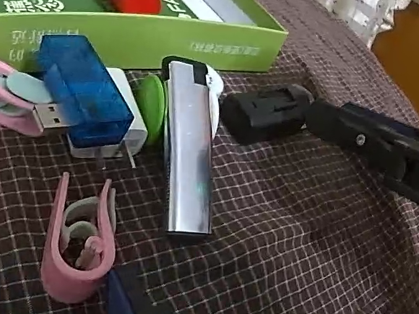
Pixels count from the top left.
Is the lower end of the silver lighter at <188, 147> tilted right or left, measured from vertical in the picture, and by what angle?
right by 1°
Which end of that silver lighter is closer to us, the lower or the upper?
lower
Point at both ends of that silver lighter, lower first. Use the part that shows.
<186, 237> and <183, 57>
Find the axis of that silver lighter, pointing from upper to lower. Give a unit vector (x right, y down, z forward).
x=0.02, y=0.96, z=-0.29
